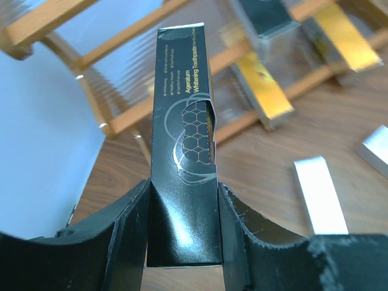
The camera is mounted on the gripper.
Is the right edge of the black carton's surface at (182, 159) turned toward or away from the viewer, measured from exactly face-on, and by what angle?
11° toward
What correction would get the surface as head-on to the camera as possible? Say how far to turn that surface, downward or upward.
turn it 24° down
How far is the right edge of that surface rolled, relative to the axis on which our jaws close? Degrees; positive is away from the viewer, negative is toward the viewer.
-7
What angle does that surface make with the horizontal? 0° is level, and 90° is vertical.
13°
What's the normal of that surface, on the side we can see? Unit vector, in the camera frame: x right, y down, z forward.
[-0.12, -0.45, -0.88]
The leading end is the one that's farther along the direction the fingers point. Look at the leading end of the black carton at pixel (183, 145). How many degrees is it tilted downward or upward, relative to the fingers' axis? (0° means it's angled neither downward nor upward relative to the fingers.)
15° up
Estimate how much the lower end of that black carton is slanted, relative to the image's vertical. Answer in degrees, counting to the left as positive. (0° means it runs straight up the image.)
0
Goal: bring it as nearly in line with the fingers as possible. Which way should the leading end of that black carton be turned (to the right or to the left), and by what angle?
turn it 2° right
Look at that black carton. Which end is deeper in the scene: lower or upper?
upper
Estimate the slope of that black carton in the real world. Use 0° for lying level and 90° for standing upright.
11°
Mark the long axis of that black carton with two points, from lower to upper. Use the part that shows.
(184, 266) and (182, 23)
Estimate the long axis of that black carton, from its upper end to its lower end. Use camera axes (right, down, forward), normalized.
[0.02, 0.89, -0.46]
